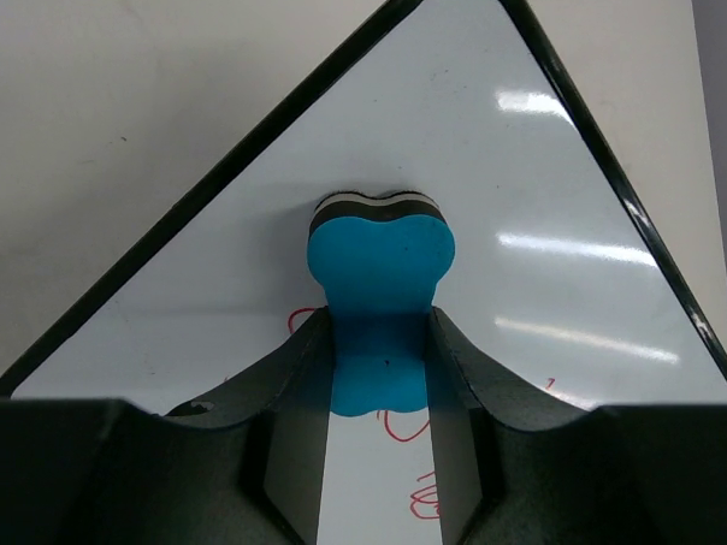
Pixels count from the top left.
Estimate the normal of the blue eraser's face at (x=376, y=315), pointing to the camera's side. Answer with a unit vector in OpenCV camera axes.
(0.01, 0.48, -0.88)
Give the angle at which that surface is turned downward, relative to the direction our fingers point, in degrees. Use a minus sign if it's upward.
-23
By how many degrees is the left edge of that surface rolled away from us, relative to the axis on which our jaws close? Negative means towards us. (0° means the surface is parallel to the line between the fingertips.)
-3
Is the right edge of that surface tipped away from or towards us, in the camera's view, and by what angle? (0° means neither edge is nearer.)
2 degrees away.
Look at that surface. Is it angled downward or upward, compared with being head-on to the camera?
Down.
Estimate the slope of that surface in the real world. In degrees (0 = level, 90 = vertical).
42 degrees.
